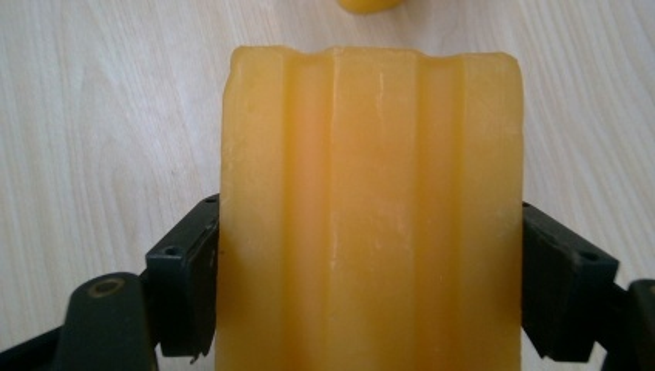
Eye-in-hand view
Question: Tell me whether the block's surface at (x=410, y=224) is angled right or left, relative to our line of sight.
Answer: right

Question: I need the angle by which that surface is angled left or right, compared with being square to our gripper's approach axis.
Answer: right by 4 degrees

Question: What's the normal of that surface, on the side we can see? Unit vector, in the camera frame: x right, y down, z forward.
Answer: [0.08, 0.00, -1.00]

